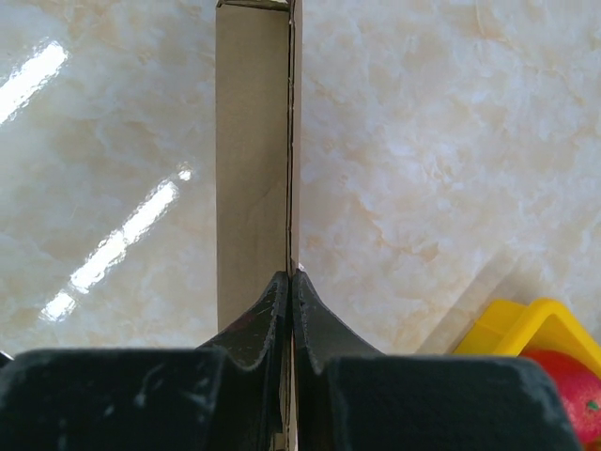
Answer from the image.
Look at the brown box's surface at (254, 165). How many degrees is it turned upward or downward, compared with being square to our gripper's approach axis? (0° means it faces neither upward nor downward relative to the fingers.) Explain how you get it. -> Normal (right, down, forward): (0.07, 0.13, -0.99)
Fingers: (0.00, -0.76, 0.65)
Result: up by 42°
